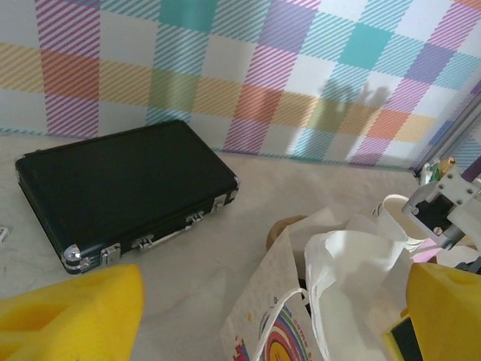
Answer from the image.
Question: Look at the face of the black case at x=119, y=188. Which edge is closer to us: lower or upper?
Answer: Lower.

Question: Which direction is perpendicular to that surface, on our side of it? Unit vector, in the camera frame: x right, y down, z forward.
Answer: (0.27, -0.67, -0.69)

